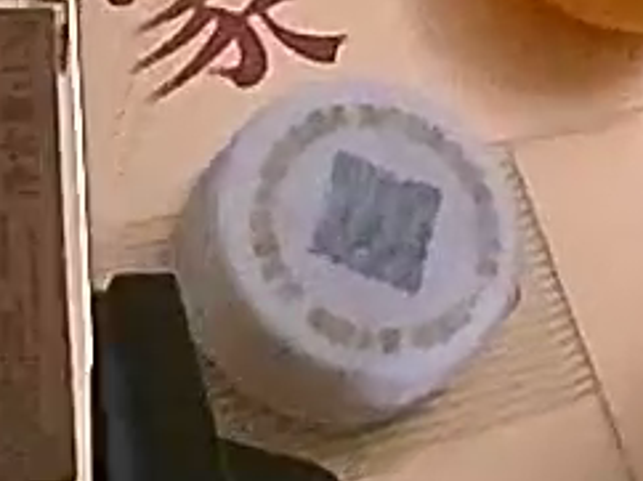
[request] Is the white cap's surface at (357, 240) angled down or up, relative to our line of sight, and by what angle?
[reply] Up by 20°.
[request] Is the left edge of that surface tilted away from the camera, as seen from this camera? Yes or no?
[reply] No.
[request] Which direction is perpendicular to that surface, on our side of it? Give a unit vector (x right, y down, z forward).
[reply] x=0.30, y=-0.32, z=-0.90
